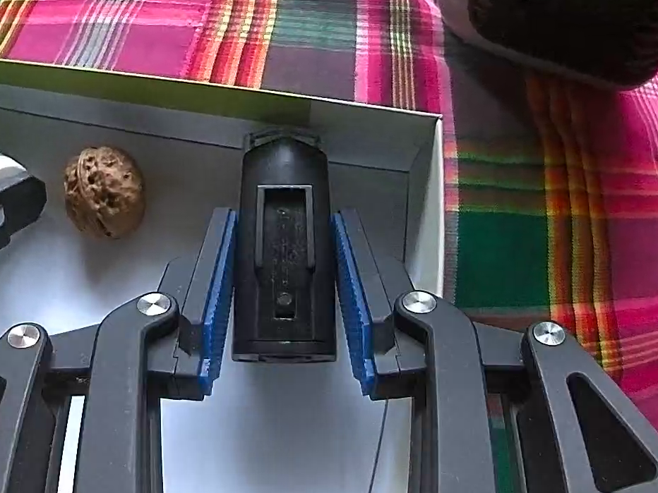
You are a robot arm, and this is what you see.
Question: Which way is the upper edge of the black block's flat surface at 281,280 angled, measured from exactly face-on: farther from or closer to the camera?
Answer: Farther

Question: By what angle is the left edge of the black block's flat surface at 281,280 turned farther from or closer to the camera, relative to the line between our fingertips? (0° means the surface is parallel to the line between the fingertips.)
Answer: Farther by 7 degrees

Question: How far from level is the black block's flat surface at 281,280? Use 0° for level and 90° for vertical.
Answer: 6 degrees

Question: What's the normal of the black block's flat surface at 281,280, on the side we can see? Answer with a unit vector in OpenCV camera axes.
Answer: x=-0.02, y=-0.25, z=-0.97

